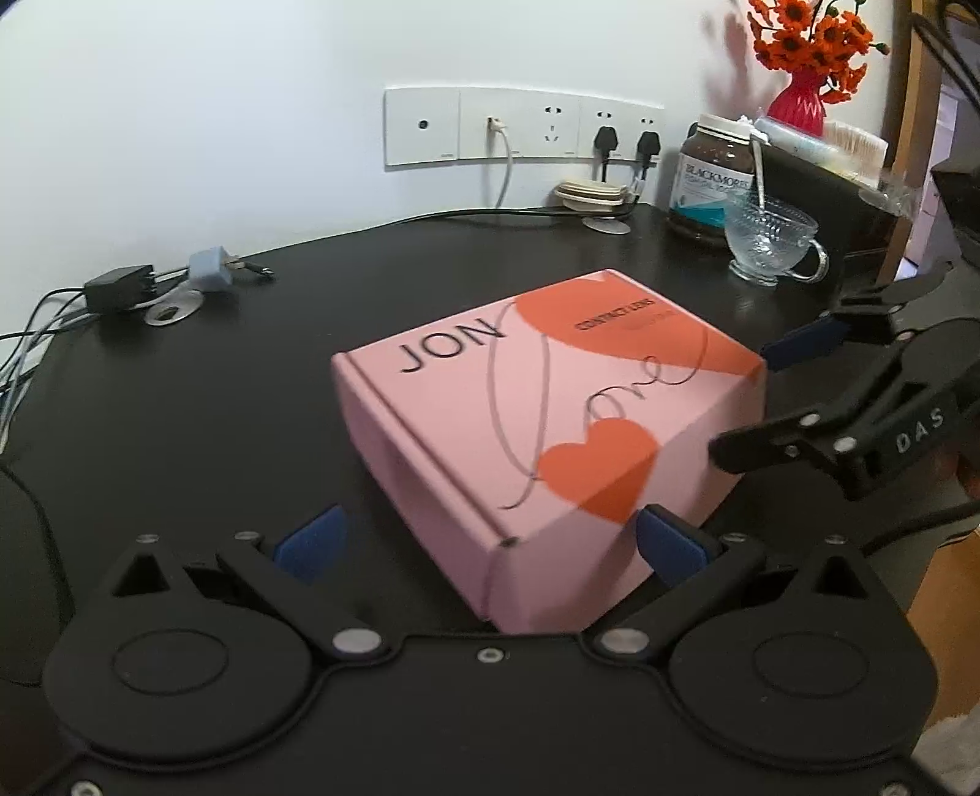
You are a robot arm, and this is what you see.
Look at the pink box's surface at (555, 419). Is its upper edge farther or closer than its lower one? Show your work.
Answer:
Normal (right, down, forward): x=0.06, y=-0.78, z=-0.63
Result: farther
